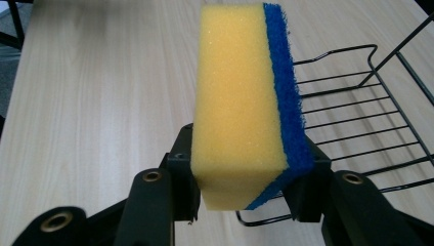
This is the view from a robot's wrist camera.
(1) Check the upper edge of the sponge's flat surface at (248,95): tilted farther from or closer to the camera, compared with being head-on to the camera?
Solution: farther
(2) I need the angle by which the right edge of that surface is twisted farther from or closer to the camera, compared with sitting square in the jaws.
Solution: 0 degrees
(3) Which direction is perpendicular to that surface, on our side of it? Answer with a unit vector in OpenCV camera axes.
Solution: [0.02, -0.37, -0.93]
